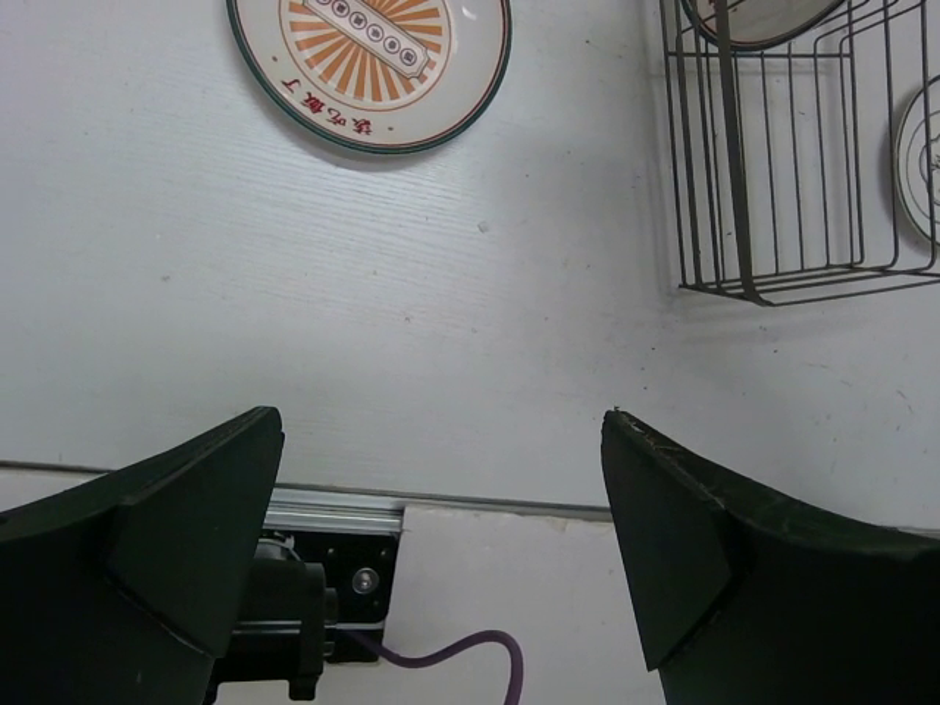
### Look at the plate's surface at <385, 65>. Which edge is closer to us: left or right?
the left edge

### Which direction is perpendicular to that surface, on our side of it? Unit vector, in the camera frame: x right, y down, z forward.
[0.33, 0.02, -0.94]

